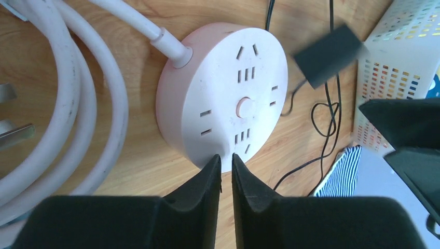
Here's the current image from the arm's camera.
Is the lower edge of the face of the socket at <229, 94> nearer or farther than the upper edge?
farther

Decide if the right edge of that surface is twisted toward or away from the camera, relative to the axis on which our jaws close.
away

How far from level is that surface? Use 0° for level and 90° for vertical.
2°

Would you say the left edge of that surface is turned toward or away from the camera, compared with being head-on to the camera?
toward

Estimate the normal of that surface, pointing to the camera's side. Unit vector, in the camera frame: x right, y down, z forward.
[0.66, 0.36, -0.66]

